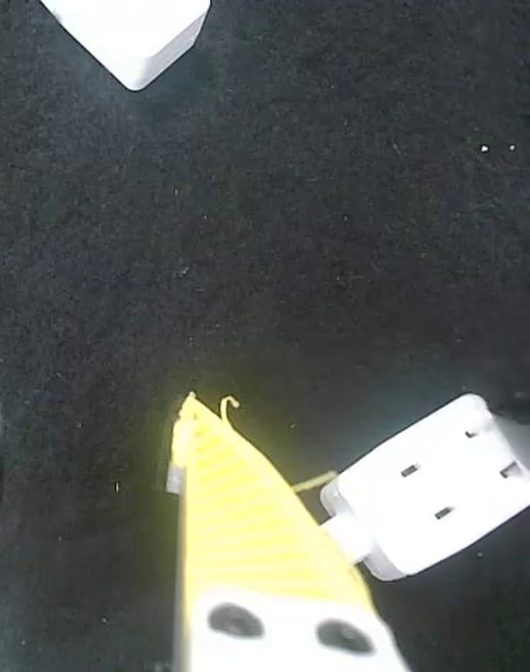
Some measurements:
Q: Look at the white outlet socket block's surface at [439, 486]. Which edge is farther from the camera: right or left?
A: Right
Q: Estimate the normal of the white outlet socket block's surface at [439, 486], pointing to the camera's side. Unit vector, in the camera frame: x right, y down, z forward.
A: (0.22, -0.24, -0.95)
